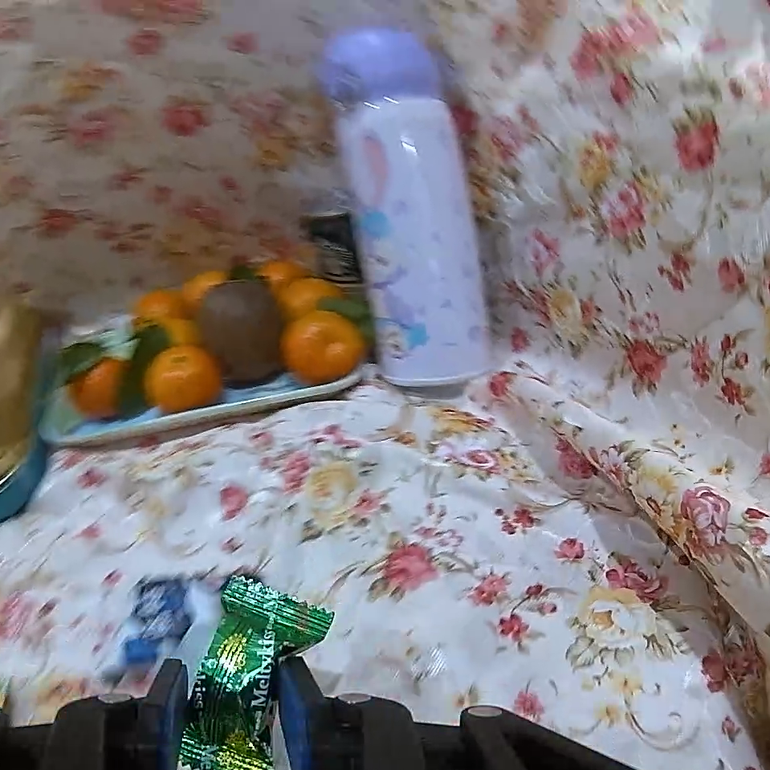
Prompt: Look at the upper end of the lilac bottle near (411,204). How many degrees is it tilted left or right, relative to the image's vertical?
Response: 12° left

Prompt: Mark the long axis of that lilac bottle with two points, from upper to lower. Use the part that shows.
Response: (367,28) and (441,386)

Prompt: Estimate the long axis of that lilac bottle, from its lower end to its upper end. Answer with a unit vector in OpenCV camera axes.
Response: (-0.14, -0.95, -0.26)

